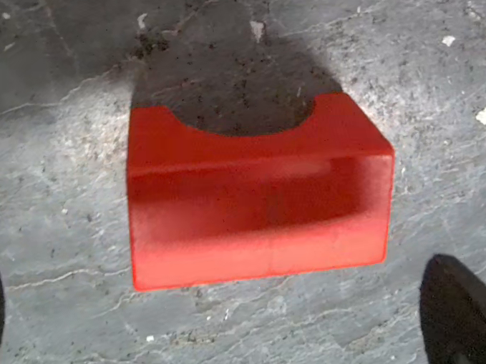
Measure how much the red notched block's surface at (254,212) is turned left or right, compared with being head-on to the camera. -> 12 degrees right
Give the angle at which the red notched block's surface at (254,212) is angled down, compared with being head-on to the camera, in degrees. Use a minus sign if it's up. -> 36
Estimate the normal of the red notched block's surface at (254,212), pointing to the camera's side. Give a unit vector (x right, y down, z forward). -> x=0.15, y=0.53, z=-0.83
